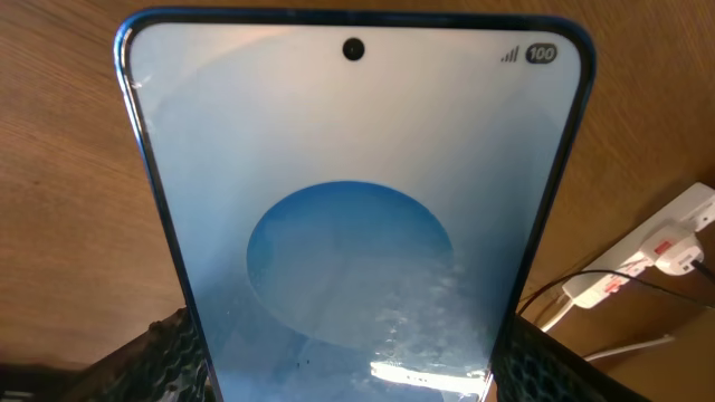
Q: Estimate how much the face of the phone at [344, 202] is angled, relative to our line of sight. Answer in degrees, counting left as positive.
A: 0
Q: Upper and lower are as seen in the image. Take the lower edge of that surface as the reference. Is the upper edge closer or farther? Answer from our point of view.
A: Closer.
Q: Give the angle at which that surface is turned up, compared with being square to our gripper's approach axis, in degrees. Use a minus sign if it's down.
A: -2
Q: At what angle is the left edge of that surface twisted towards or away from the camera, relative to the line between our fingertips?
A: Towards the camera by 2 degrees.
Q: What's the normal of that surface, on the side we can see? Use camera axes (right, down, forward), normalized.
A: x=0.03, y=0.46, z=-0.89
